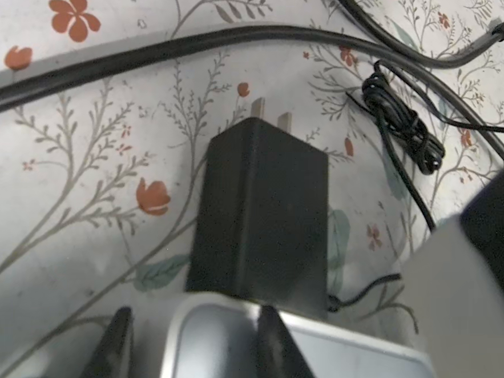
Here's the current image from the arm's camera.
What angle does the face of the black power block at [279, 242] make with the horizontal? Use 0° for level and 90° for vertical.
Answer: 0 degrees
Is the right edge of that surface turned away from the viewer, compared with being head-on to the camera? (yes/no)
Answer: Yes
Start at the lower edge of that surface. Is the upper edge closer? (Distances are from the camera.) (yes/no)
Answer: No
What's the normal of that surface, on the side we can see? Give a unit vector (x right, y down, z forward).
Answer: [0.63, -0.20, -0.75]
